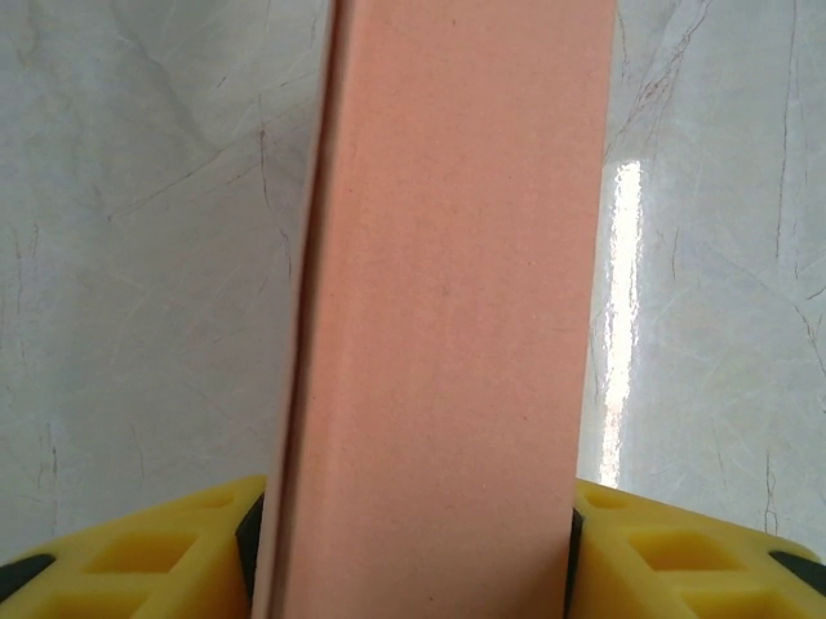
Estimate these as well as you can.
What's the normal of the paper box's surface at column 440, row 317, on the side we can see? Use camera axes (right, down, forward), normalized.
[0.17, -0.04, -0.98]
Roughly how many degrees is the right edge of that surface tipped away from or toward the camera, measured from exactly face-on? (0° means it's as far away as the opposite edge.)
13 degrees away
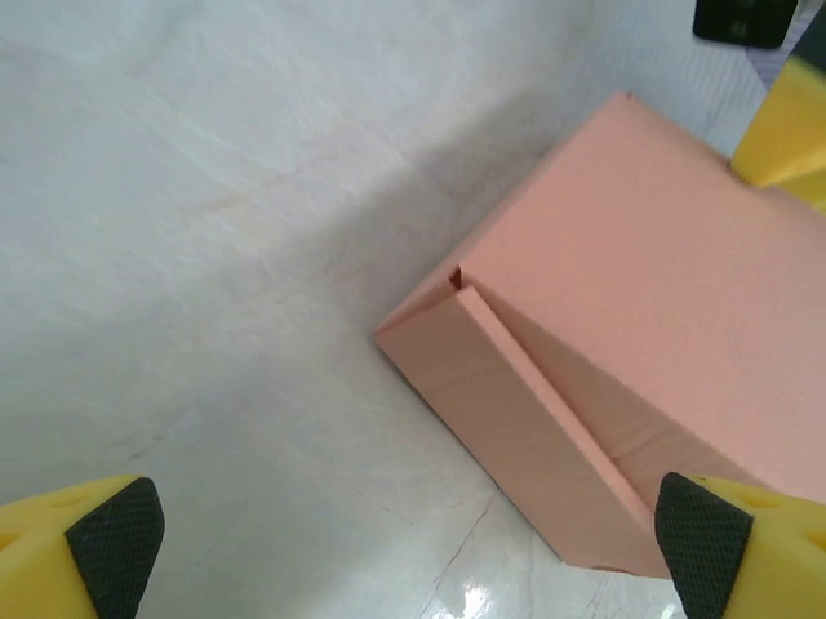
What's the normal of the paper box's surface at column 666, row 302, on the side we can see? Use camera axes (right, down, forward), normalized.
[0.31, -0.52, -0.80]
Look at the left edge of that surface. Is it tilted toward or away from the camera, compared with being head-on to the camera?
Toward
